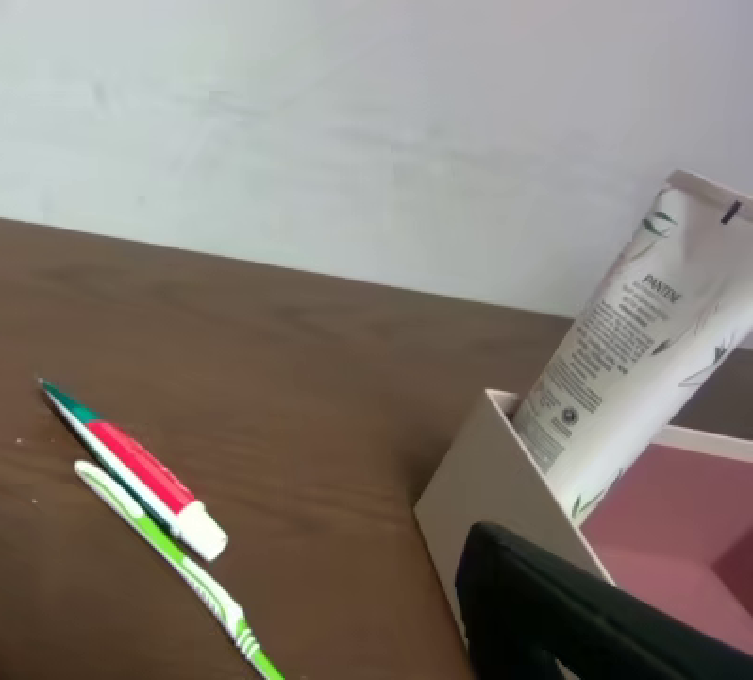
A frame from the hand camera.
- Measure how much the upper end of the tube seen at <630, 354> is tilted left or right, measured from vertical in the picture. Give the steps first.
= Ends: upper <731, 179>; lower <544, 506>
Result: right by 30 degrees
